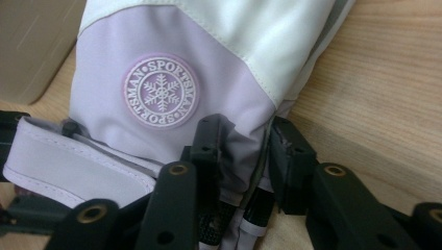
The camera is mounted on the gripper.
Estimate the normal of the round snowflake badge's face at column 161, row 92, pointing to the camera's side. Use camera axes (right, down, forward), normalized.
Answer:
(-0.03, 0.22, -0.98)
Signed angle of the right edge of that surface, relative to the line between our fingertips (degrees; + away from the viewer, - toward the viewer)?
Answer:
-2
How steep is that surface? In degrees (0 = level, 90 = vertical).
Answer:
38 degrees.
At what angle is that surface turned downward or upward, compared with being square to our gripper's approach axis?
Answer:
5 degrees upward.
